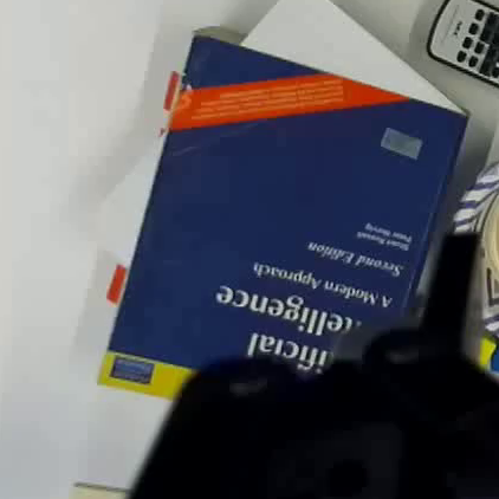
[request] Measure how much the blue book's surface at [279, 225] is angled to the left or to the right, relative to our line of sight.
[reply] 8 degrees left
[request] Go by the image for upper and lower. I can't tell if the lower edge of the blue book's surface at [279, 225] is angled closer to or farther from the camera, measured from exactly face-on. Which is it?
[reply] farther
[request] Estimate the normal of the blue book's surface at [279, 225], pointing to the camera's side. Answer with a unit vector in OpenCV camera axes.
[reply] x=-0.17, y=0.20, z=-0.96
